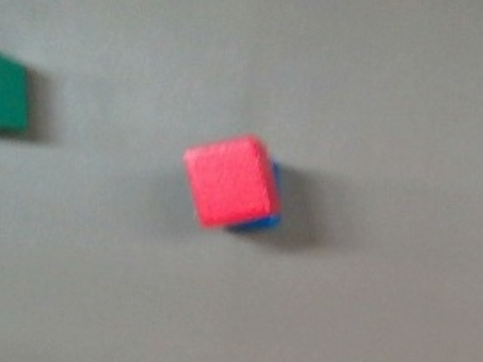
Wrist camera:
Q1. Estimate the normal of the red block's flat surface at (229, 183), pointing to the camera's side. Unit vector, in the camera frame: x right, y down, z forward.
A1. [-0.23, 0.04, -0.97]

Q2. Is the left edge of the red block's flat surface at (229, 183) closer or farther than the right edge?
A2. farther

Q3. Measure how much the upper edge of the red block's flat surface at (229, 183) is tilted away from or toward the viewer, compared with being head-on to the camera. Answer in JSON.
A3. {"direction": "toward", "degrees": 3}

